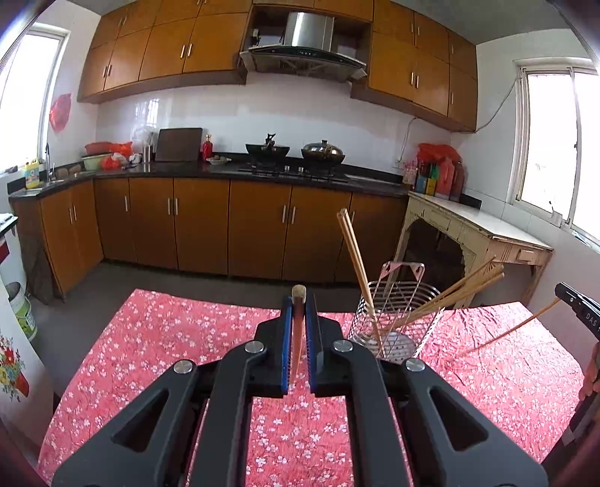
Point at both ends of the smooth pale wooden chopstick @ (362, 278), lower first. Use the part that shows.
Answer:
(380, 348) and (340, 209)
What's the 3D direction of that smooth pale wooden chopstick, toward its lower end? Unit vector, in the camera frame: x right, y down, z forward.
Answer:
x=0.36, y=0.87, z=0.35
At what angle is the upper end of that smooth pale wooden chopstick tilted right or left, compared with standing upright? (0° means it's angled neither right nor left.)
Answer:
left by 27°
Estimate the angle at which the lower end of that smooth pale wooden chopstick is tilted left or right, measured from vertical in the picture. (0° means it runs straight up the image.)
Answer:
right by 16°
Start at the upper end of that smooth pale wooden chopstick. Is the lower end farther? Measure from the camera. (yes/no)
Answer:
yes
